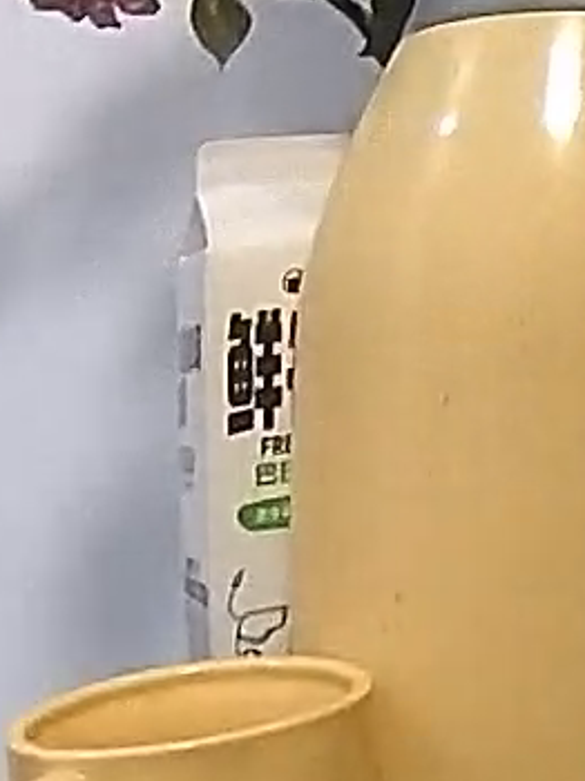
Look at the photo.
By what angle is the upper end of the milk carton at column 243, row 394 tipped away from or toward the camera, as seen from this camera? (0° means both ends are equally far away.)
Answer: Away by 1°
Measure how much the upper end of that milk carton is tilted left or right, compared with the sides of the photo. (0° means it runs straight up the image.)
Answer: Right by 3°
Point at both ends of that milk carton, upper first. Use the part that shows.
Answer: column 263, row 136 and column 240, row 654
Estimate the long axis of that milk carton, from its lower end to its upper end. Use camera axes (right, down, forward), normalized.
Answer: x=-0.01, y=-1.00, z=0.01
